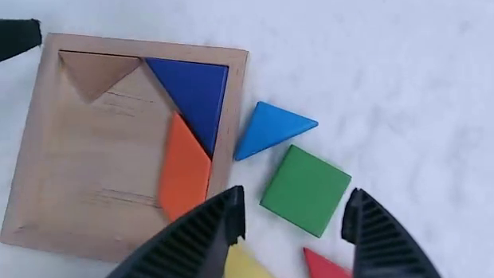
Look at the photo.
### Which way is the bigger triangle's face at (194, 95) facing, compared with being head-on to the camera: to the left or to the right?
to the left

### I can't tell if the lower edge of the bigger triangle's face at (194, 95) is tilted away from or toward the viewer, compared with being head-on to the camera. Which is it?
toward the viewer

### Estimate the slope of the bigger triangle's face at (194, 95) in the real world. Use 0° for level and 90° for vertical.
1°

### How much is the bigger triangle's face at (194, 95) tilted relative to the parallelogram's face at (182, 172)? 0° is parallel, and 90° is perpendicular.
1°

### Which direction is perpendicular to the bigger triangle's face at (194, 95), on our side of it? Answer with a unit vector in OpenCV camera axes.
[-0.12, -0.12, -0.99]

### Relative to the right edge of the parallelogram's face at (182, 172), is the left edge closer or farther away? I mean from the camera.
farther away

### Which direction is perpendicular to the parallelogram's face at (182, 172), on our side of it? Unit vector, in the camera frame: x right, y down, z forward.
[-0.11, -0.11, -0.99]

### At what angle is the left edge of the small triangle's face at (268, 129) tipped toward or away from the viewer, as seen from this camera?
away from the viewer by 5°

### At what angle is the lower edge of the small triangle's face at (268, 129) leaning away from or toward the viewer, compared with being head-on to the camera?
toward the viewer by 9°

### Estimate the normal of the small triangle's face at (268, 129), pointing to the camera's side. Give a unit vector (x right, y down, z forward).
[-0.14, -0.14, -0.98]

